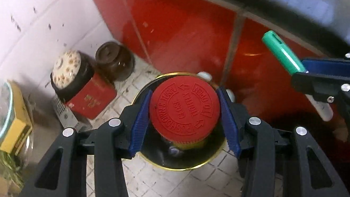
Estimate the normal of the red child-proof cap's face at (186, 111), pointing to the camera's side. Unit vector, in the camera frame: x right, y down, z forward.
[-0.08, -0.12, -0.99]
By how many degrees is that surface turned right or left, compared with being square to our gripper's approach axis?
left by 3°
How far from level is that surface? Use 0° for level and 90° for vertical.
13°
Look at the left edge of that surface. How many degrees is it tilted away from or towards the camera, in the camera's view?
away by 1°
